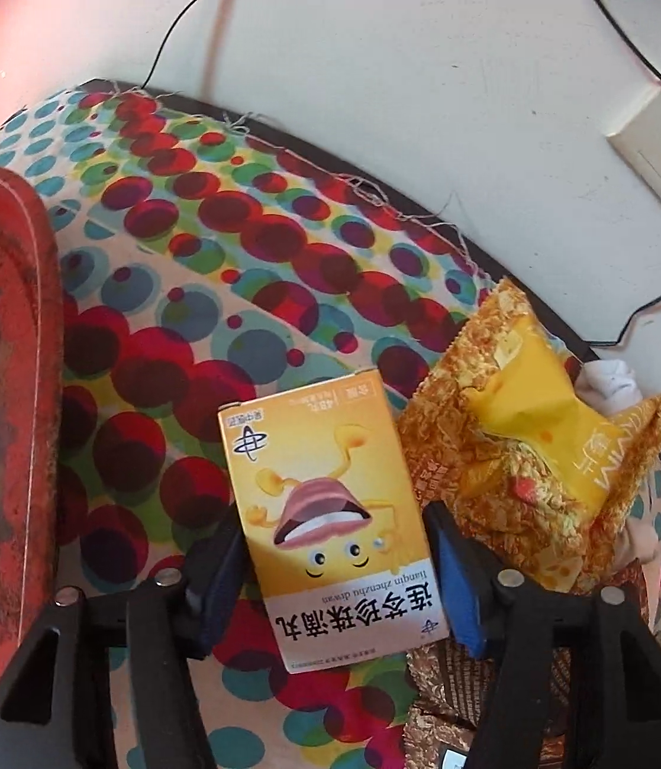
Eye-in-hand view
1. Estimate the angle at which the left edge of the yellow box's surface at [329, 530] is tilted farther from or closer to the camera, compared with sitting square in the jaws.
3 degrees farther.
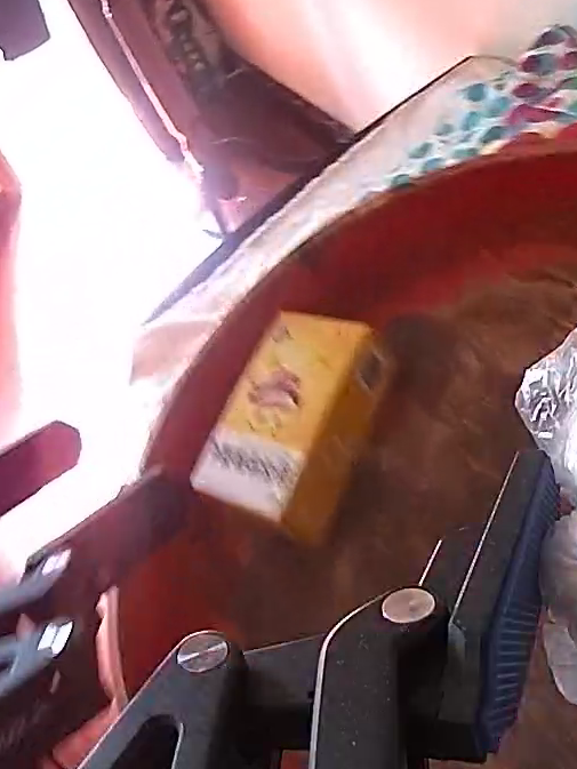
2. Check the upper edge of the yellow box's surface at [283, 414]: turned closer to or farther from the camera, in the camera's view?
Farther.
